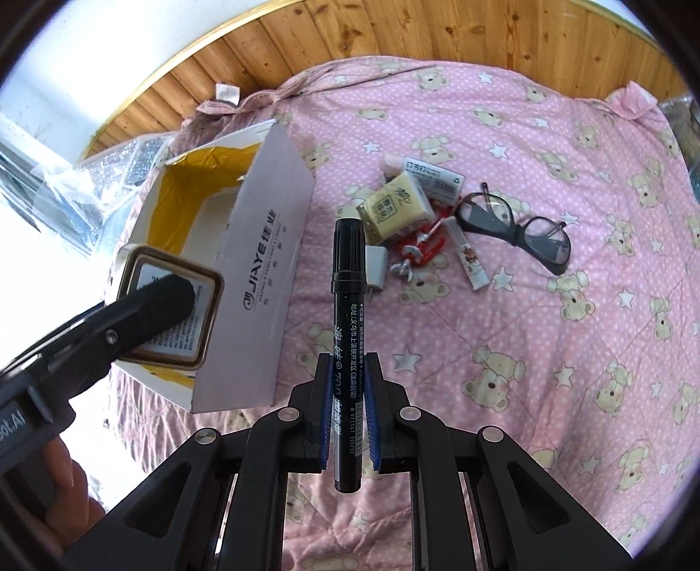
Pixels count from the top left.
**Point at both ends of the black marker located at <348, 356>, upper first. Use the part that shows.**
<347, 218> and <348, 493>

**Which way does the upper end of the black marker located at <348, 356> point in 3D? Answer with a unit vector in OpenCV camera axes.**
[-0.01, -0.99, 0.11]

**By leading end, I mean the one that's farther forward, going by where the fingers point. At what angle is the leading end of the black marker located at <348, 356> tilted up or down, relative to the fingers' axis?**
up by 70 deg

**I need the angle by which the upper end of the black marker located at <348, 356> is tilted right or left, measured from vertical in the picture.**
0 deg

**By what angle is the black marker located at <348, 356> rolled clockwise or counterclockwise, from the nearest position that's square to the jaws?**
0 deg

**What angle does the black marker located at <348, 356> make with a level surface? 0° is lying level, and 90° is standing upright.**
12 deg

